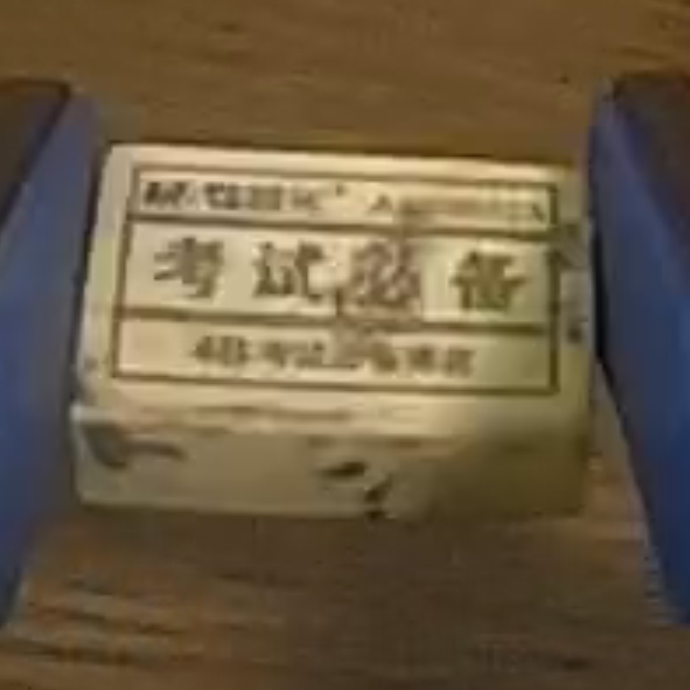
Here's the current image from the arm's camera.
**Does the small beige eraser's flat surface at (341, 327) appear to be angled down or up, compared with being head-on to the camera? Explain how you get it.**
Normal (right, down, forward): x=0.03, y=-0.57, z=-0.82
Result: up

